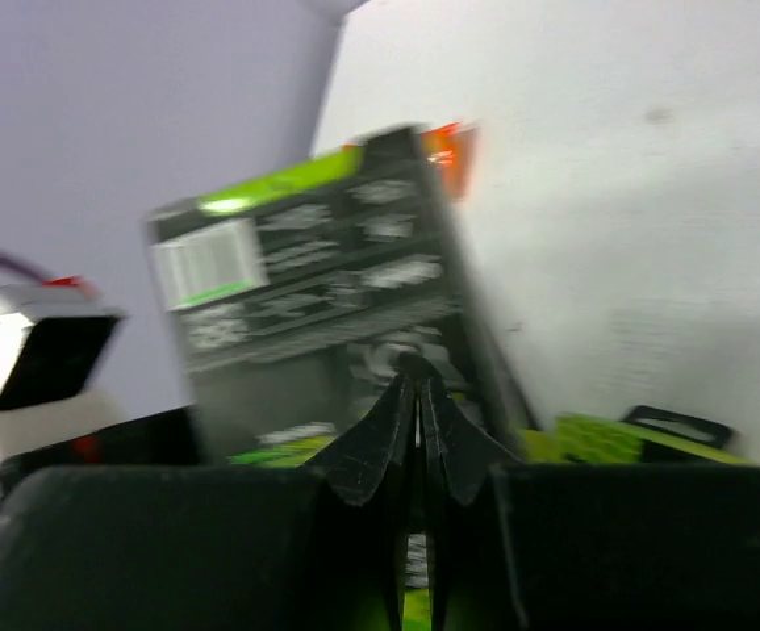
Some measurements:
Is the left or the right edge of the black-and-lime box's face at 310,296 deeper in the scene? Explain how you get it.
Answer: Normal (right, down, forward): x=-0.25, y=-0.01, z=-0.97
Result: The left edge.
